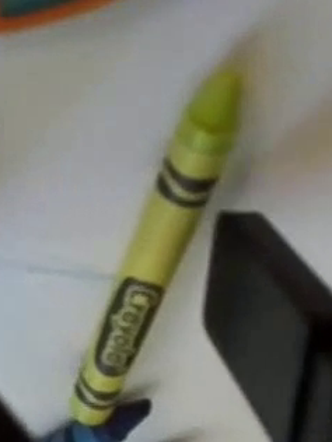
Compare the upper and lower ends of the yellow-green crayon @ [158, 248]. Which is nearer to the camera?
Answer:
upper
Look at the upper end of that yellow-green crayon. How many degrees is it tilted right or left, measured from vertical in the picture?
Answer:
23° right
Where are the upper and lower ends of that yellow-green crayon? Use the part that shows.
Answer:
[233, 70] and [85, 425]
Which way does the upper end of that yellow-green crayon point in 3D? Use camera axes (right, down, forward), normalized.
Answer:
(0.28, -0.69, -0.67)
